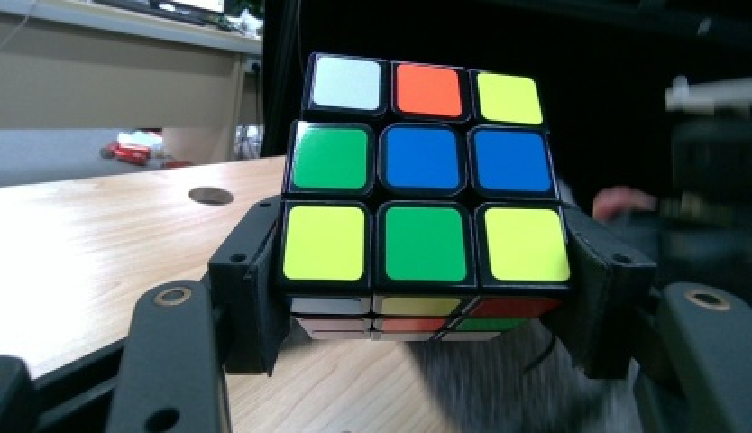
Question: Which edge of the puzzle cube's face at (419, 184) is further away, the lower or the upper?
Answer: The upper edge

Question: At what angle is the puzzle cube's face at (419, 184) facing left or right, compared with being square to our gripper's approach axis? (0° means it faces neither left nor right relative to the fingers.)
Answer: Right by 2°

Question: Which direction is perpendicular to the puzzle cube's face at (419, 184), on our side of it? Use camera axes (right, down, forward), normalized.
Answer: x=0.05, y=-0.38, z=-0.93

